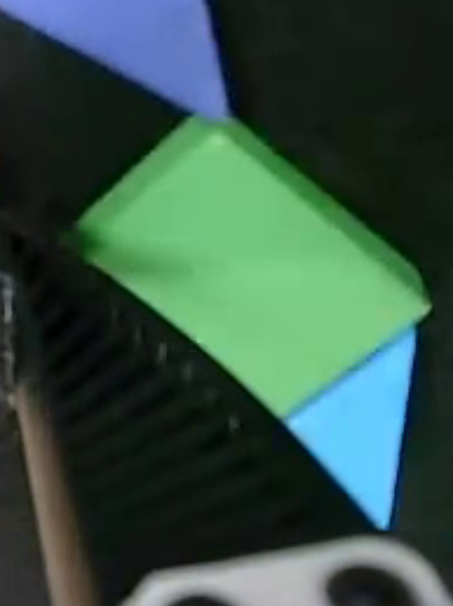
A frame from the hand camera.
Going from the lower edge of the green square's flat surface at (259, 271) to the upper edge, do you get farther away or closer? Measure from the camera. Closer
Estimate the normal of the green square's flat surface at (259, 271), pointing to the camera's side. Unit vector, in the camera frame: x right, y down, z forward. (0.06, 0.65, -0.76)
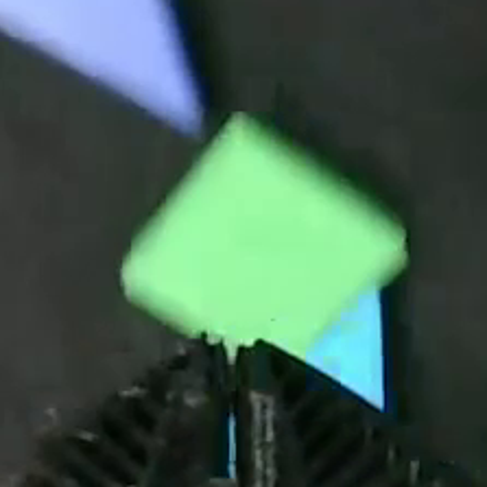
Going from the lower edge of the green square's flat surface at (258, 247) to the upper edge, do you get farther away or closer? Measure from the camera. Closer
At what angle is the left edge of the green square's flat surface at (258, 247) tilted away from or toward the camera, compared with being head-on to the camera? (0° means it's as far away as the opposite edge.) Away by 4°
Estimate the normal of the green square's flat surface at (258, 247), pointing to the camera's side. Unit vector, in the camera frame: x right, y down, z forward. (-0.08, 0.40, -0.91)
